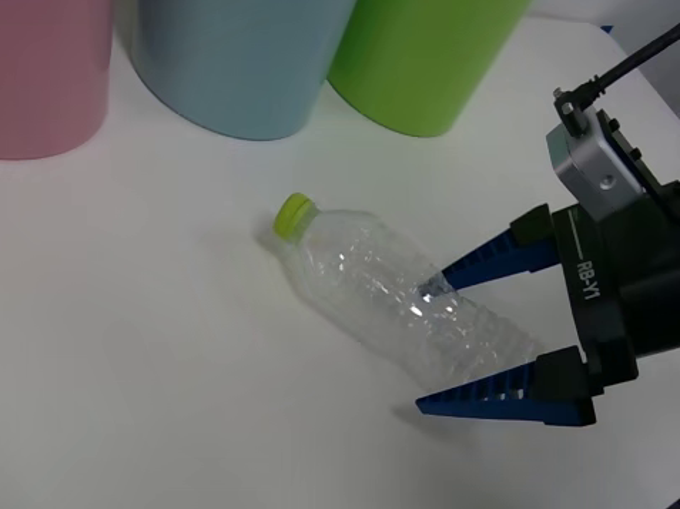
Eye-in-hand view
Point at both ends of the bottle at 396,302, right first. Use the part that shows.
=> 515,383 and 275,219
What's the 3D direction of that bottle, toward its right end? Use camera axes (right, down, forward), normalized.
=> (0.83, 0.55, 0.11)
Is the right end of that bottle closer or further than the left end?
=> further
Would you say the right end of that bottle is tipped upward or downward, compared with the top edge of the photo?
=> down
